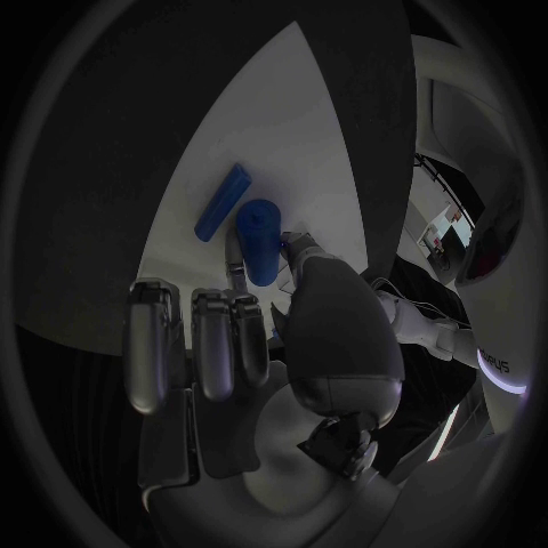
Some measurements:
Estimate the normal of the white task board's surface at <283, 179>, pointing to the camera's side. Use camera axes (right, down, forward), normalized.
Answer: [0.33, 0.80, -0.49]
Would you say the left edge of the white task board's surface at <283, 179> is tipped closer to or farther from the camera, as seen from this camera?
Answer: Closer to the camera.
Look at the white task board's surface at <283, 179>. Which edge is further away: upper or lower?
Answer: The lower edge.
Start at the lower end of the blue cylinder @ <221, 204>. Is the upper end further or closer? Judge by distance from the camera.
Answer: Closer.
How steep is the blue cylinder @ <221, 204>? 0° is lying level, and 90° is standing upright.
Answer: 0°.
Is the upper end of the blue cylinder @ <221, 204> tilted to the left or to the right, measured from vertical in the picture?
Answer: To the right.
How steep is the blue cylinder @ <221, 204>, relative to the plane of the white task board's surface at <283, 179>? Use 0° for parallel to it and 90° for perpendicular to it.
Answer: 0°.
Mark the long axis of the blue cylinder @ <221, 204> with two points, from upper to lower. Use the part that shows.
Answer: <245, 171> and <199, 238>
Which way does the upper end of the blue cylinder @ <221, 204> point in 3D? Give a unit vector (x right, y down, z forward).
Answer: [0.74, -0.55, -0.39]
